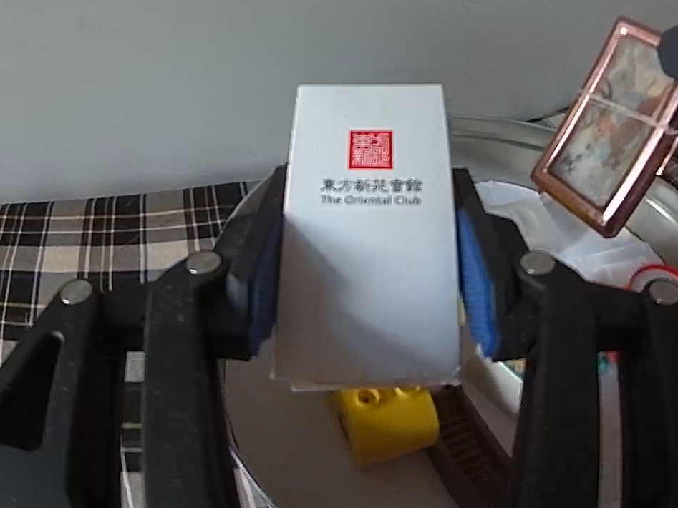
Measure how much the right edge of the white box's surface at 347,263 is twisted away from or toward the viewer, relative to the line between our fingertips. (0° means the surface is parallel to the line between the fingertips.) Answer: 0 degrees
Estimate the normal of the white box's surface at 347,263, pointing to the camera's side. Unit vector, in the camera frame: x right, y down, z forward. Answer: (-0.05, -0.15, -0.99)
